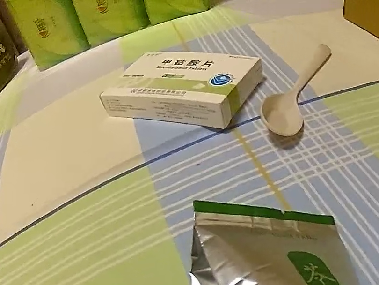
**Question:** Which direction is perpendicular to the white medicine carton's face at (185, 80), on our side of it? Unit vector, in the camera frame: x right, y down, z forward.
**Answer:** [-0.23, -0.72, -0.65]

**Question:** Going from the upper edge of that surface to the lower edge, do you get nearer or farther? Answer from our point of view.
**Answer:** nearer

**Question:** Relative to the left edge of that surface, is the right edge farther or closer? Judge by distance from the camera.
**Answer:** closer

